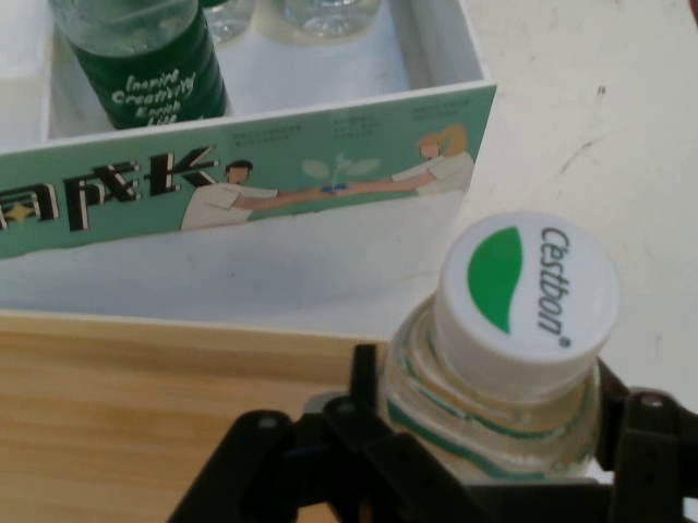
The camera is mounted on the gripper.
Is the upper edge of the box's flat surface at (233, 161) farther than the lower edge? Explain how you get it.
Normal (right, down, forward): [0.16, 0.87, -0.46]
Result: no
